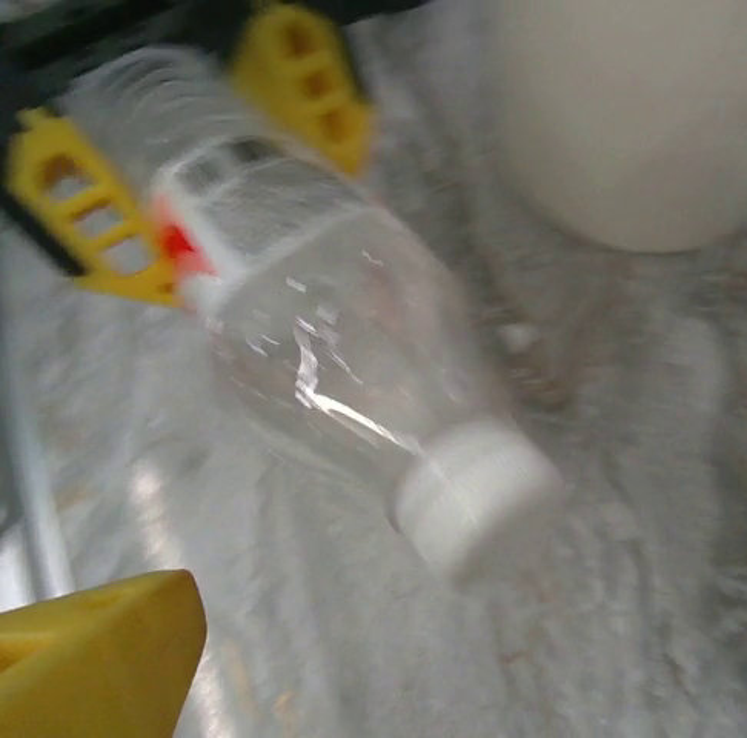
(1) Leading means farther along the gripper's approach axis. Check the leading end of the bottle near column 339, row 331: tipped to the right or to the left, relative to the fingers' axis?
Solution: Left
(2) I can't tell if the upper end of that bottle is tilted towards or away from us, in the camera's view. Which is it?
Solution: Away
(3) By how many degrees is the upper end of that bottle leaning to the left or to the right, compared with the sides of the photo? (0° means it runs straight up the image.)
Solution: Left by 38°
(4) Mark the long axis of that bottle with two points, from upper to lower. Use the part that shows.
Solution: column 122, row 53 and column 518, row 558
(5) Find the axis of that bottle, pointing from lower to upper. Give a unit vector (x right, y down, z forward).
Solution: (-0.55, -0.71, 0.43)
